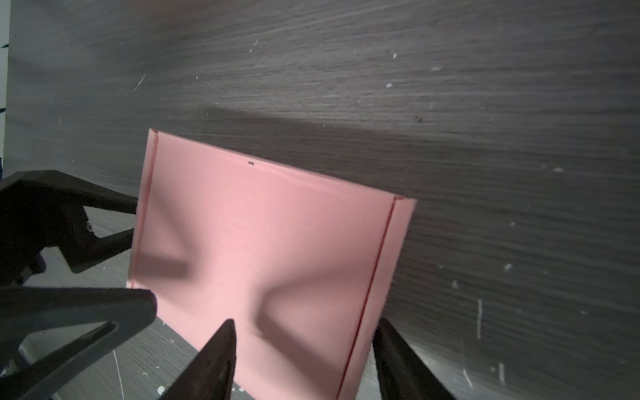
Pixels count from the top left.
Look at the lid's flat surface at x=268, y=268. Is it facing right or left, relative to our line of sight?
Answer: Left.
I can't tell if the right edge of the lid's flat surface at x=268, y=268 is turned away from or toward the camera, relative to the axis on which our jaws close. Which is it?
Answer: Toward.
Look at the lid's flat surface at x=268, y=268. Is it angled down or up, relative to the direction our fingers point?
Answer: Up.
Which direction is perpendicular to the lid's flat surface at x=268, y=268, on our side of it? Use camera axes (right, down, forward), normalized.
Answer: [-0.37, -0.01, -0.93]
